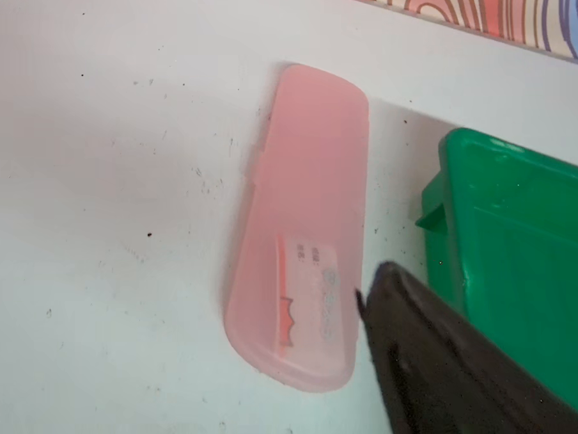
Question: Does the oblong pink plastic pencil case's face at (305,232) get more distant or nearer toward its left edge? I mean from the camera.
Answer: nearer

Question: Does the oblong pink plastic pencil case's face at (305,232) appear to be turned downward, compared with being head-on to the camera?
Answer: no

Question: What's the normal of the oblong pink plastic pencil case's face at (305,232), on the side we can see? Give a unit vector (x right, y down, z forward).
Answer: x=0.30, y=-0.40, z=-0.87

